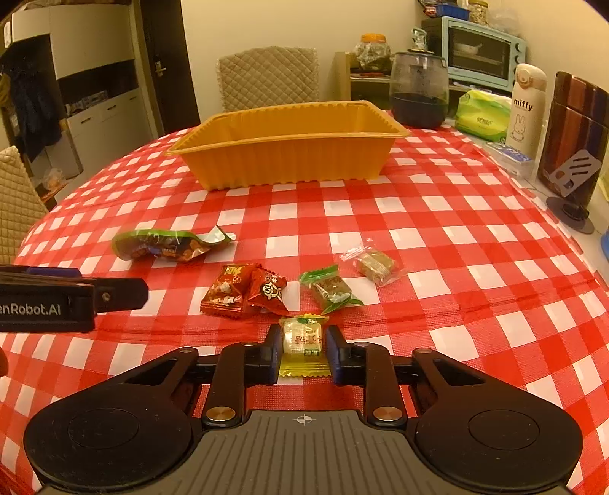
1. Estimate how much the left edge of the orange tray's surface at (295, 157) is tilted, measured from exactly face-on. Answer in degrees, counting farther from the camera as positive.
0
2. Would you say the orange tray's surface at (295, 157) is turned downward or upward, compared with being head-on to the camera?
down
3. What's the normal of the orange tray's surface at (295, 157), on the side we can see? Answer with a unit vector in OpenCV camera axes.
x=0.02, y=0.83, z=-0.55
